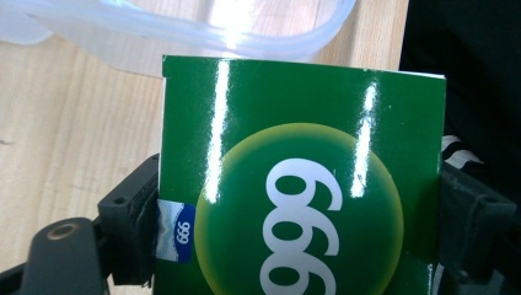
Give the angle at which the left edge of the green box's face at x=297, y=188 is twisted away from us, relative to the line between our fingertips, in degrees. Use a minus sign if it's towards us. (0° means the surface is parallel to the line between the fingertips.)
1
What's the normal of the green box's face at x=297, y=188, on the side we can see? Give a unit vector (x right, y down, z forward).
(-0.01, 0.03, -1.00)
